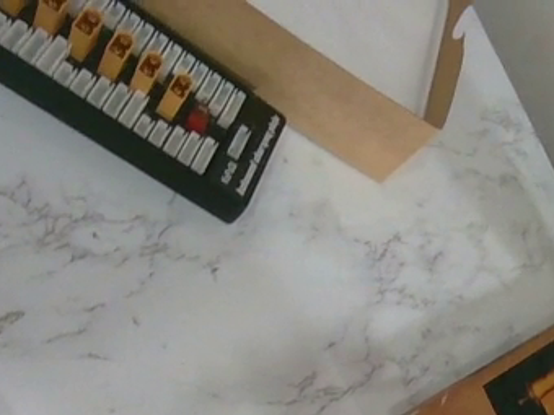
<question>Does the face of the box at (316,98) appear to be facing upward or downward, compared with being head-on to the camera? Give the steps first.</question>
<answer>Normal (right, down, forward): x=-0.24, y=0.80, z=-0.56
Result: downward</answer>
